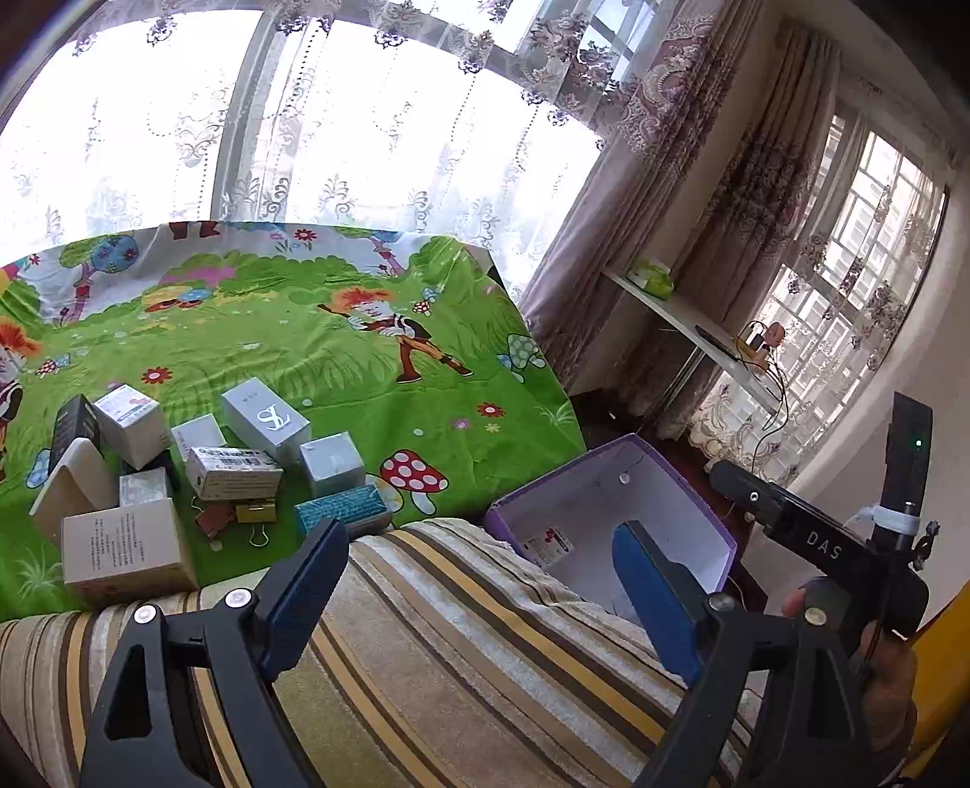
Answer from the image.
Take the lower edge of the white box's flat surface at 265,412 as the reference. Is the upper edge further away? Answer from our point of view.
Yes.
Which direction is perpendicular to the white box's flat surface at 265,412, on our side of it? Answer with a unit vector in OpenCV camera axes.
[0.37, -0.76, -0.54]
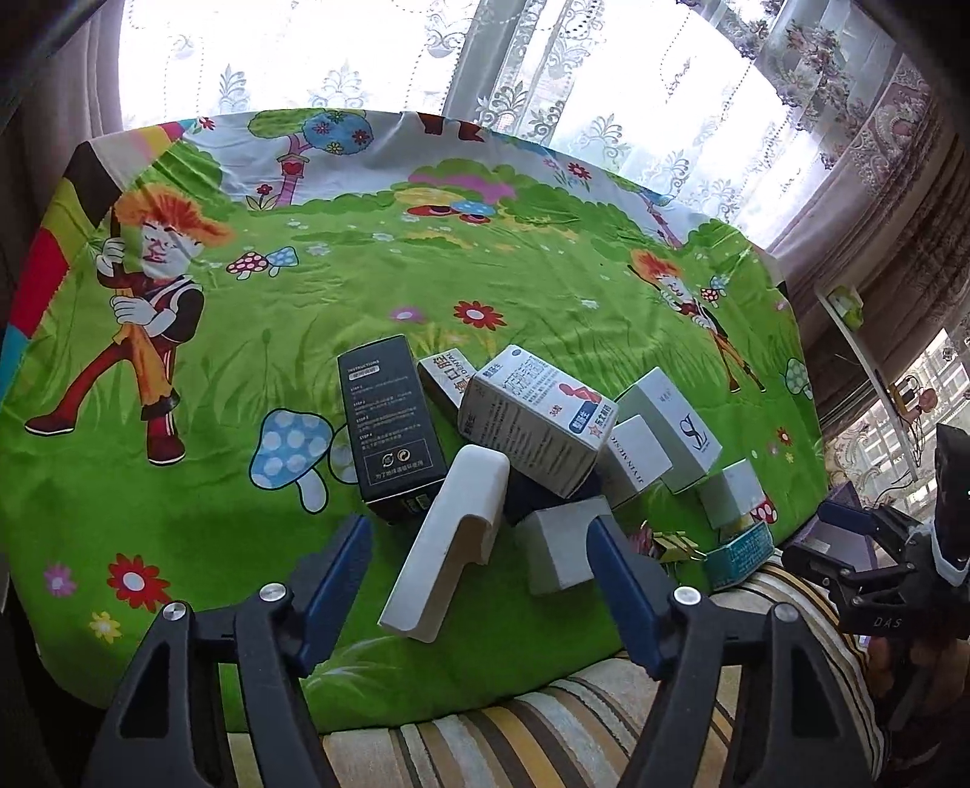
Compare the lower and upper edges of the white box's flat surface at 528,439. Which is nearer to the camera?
Upper.
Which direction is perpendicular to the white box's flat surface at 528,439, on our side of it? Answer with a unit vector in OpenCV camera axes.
[-0.52, 0.45, -0.72]
